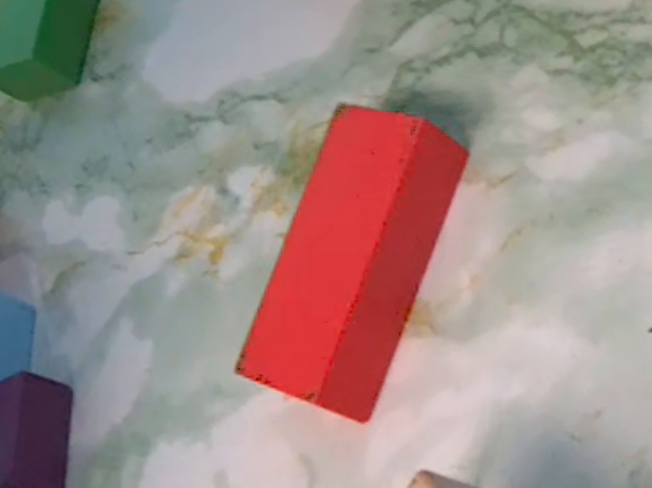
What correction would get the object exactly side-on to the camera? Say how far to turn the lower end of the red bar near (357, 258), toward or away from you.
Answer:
Turn it away from me by 9 degrees
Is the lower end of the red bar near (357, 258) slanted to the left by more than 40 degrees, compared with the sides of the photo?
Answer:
Nope
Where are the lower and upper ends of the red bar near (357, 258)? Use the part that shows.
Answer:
(306, 403) and (410, 112)
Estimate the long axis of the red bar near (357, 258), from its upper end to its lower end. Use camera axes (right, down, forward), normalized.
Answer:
[-0.36, 0.92, -0.16]
